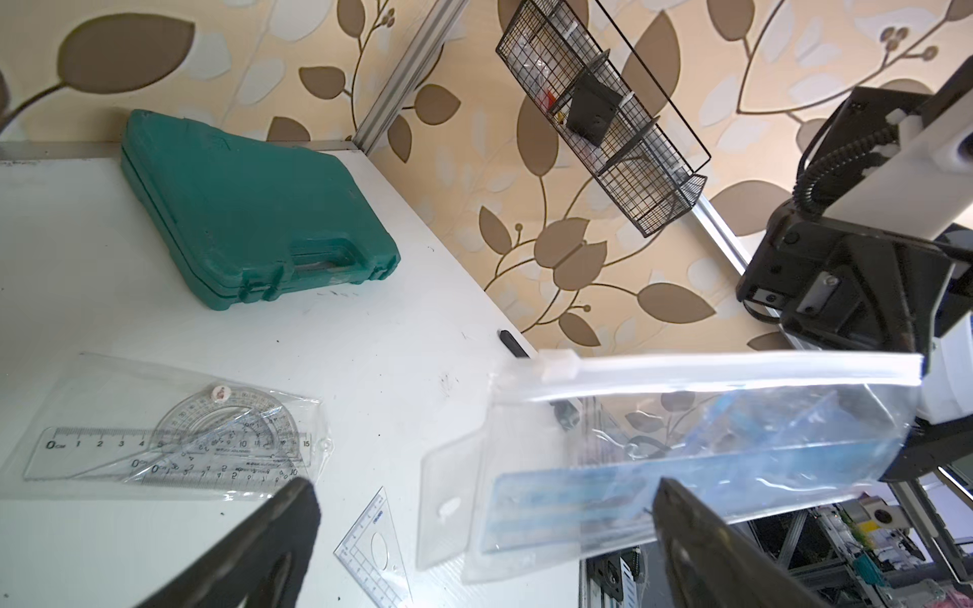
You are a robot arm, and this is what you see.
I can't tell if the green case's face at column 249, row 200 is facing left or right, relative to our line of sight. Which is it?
Right
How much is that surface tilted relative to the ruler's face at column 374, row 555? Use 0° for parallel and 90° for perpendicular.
1 degree
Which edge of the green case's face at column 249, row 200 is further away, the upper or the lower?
Upper
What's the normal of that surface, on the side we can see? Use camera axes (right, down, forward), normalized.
[0.70, -0.56, -0.45]
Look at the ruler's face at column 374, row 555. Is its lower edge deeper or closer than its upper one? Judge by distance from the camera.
Closer
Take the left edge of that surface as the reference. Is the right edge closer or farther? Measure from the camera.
Farther
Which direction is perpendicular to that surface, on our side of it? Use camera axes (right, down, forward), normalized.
[0.68, -0.58, -0.45]
